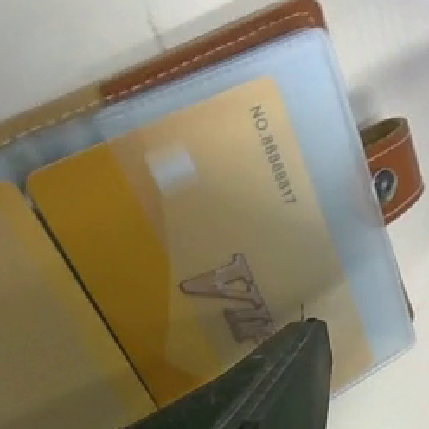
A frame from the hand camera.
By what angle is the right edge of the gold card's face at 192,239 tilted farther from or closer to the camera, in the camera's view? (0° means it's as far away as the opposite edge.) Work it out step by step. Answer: Normal (right, down, forward): x=0.37, y=0.23, z=-0.90
Result: 21 deg farther.
